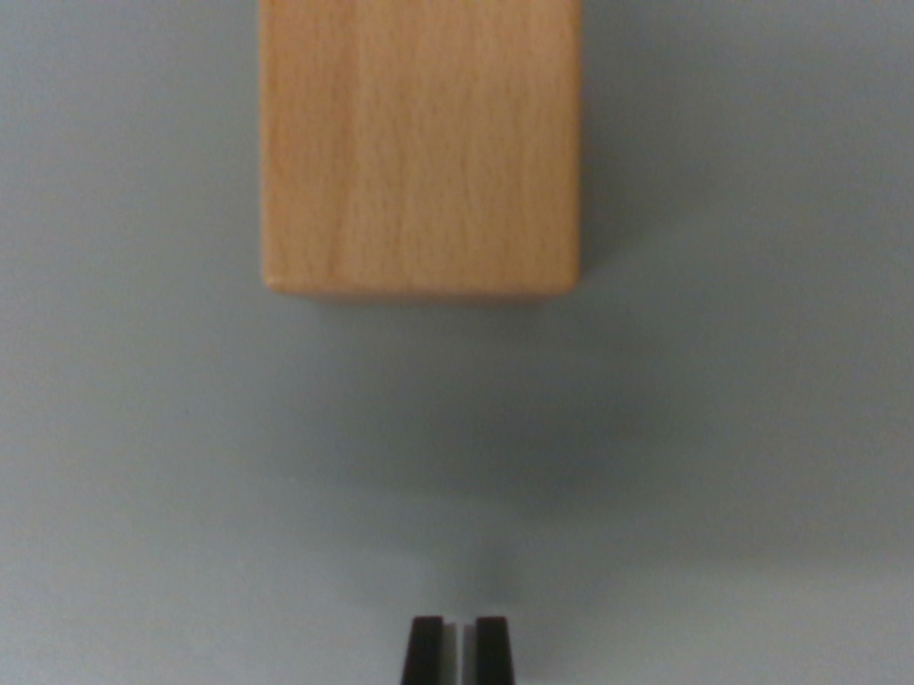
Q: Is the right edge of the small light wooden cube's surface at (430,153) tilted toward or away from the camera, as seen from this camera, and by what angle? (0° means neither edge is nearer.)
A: toward the camera by 1 degree
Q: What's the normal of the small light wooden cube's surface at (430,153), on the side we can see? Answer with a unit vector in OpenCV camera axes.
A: (0.01, 0.03, -1.00)
